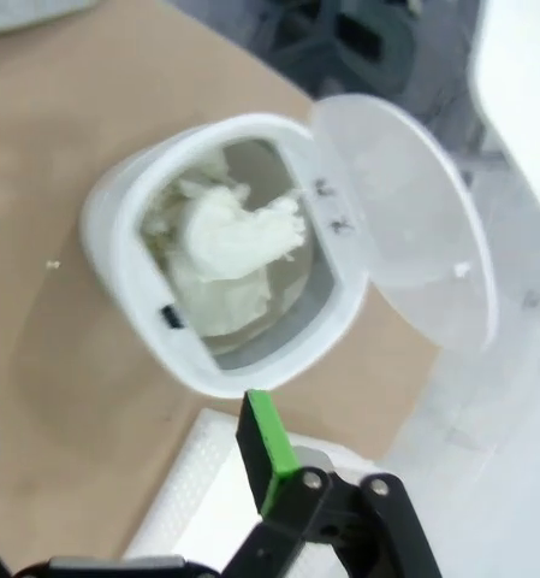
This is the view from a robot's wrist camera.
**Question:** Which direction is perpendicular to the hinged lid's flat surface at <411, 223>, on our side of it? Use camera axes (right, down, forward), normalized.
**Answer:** x=-0.88, y=0.47, z=-0.10

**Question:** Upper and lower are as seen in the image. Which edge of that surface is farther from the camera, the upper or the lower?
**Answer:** the lower edge

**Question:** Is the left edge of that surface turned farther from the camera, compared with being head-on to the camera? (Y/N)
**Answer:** Y

